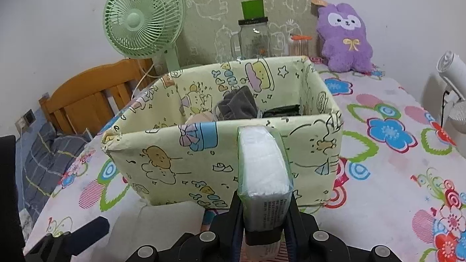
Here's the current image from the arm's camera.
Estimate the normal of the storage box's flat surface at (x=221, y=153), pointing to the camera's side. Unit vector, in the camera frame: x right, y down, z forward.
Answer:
[-0.12, 0.58, -0.81]
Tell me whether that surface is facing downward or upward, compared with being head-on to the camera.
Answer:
down
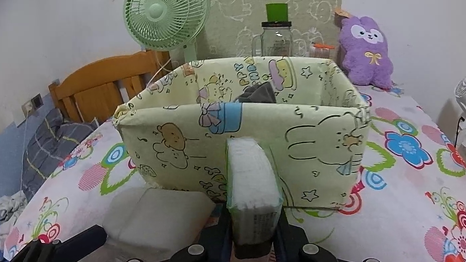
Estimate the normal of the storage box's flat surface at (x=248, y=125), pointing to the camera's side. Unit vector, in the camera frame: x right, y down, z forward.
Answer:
[-0.21, 0.54, -0.82]
